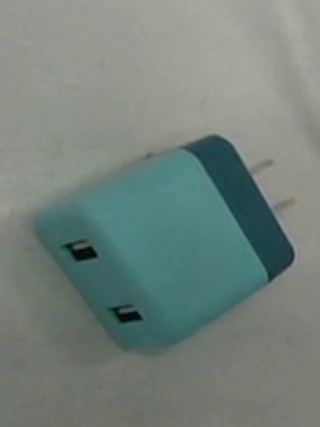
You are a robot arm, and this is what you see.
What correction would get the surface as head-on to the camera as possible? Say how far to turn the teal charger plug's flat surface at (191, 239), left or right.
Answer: Turn it 29° left
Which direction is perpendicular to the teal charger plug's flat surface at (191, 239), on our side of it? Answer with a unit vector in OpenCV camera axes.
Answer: [0.45, -0.18, -0.87]
